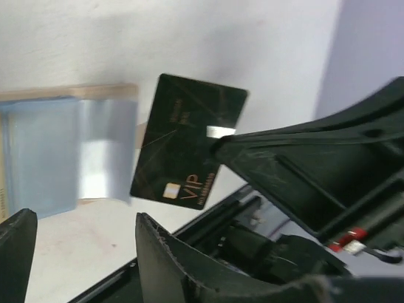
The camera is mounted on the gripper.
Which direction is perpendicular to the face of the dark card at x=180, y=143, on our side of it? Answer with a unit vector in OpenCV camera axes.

x=0.18, y=0.33, z=-0.93

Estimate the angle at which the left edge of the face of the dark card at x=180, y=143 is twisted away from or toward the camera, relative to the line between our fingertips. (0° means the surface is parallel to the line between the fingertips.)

Away by 6 degrees

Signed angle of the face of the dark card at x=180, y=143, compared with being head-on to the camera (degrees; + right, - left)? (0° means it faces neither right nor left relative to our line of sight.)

8

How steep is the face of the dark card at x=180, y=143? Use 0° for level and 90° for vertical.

43 degrees

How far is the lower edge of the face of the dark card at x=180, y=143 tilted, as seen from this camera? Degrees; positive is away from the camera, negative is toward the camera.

18

